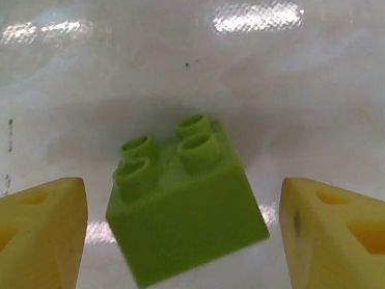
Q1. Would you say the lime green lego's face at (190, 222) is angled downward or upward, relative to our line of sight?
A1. downward

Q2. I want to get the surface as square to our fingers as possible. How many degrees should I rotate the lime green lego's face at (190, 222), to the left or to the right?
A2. turn it 3° to the left

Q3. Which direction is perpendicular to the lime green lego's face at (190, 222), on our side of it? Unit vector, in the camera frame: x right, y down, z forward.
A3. x=0.08, y=0.32, z=-0.95

